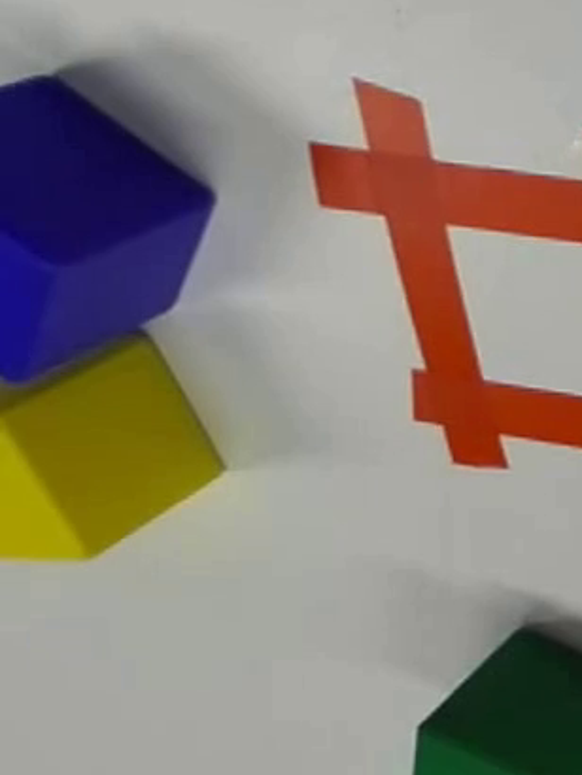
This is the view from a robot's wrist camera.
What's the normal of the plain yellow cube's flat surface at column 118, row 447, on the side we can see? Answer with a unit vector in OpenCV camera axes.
(0.69, -0.03, -0.72)
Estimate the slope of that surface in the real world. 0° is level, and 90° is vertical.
90 deg.
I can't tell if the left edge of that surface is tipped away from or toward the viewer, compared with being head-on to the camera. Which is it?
Toward.
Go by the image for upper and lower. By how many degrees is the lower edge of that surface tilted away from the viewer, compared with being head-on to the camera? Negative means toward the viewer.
-1
